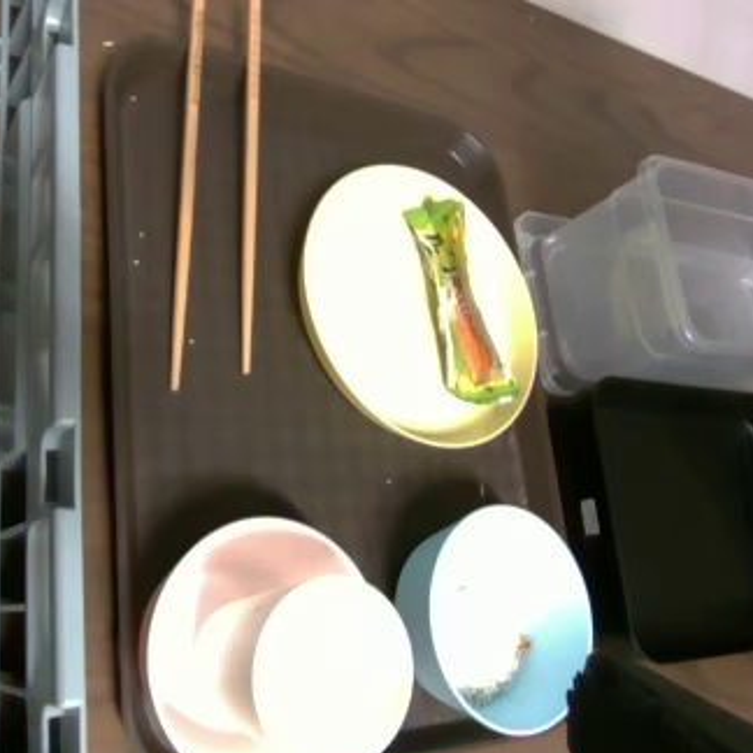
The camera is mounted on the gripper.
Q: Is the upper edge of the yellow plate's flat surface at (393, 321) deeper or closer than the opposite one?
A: Deeper.
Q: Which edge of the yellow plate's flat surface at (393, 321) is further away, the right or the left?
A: The right edge.
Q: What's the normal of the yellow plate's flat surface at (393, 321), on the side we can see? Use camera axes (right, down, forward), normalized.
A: [0.60, -0.26, -0.75]
